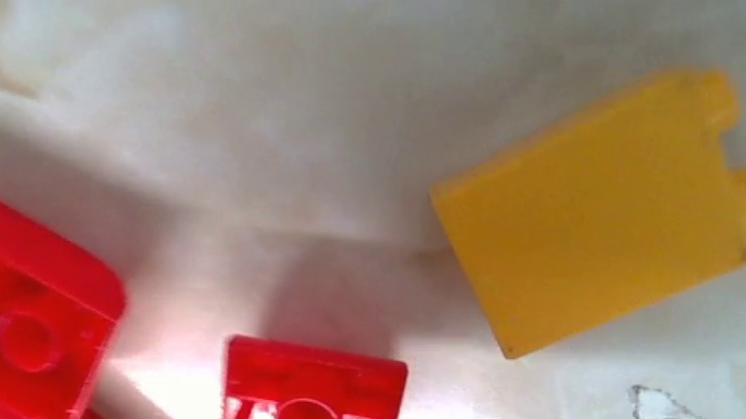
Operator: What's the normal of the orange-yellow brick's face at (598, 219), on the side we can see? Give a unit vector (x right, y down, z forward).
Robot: (-0.04, 0.16, -0.99)
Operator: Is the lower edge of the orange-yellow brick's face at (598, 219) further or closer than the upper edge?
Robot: Further
